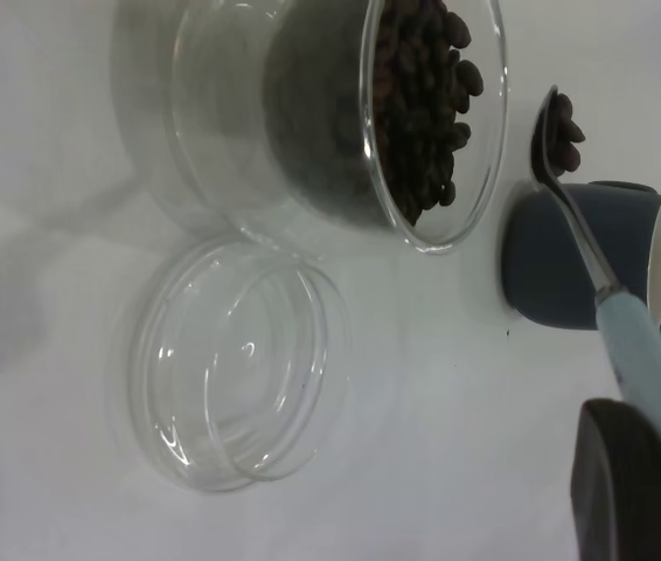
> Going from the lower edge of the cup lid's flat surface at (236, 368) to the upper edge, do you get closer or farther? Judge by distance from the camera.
Closer.
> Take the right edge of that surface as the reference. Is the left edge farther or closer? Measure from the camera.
Closer.
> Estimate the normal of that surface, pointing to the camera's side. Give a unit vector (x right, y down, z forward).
(0.80, 0.10, -0.59)
